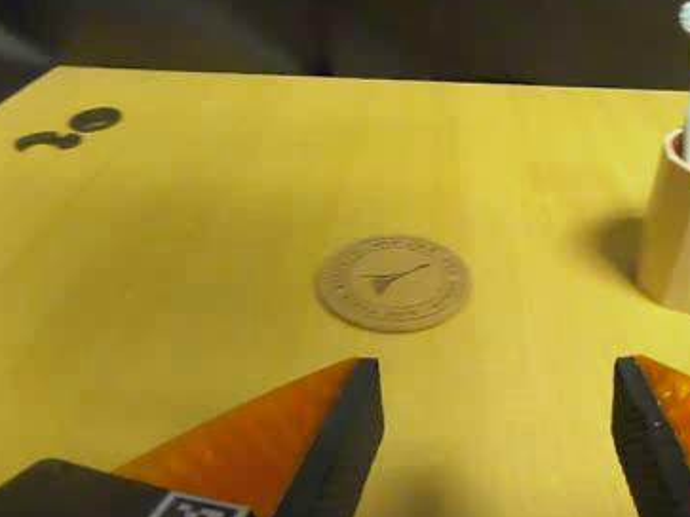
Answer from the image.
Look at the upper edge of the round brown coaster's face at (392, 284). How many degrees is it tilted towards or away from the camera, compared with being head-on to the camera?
45° away from the camera

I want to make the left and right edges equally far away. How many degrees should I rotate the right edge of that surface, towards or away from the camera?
turn it 2° away from the camera

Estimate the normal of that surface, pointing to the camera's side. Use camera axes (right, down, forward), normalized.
x=-0.07, y=-0.73, z=-0.68

